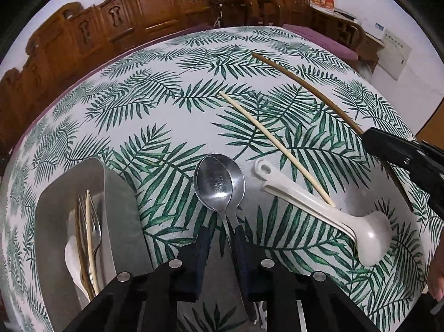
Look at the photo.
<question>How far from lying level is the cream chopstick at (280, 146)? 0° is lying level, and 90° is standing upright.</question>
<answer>1°.</answer>
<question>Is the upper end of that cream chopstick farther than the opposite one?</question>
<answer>Yes.</answer>
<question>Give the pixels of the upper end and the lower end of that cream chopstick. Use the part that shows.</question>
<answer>(219, 92) and (333, 207)</answer>
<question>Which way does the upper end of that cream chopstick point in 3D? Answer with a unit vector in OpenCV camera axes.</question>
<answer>x=-0.56, y=-0.70, z=0.44</answer>
